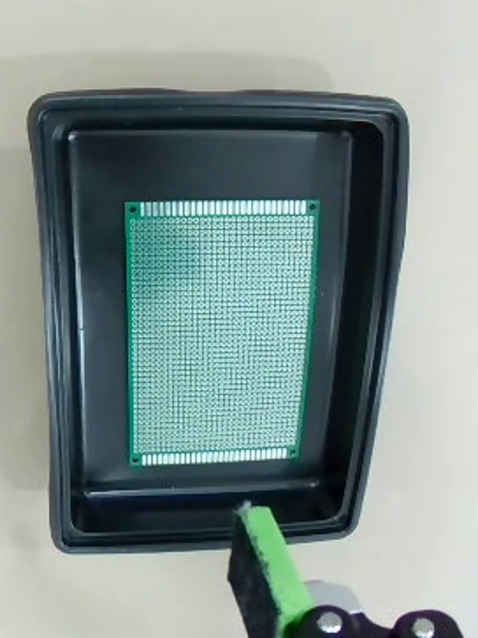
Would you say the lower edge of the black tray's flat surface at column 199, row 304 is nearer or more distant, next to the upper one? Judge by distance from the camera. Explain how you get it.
Normal (right, down, forward): (0.22, 0.33, -0.92)
Result: More distant
